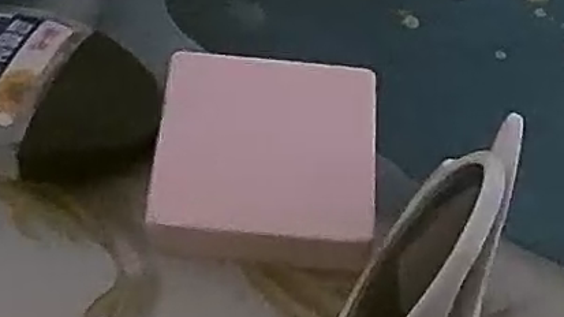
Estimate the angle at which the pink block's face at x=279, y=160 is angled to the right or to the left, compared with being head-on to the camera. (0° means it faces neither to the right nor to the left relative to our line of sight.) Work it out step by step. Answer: Normal (right, down, forward): (0.09, -0.56, -0.83)
Result: to the right by 6°
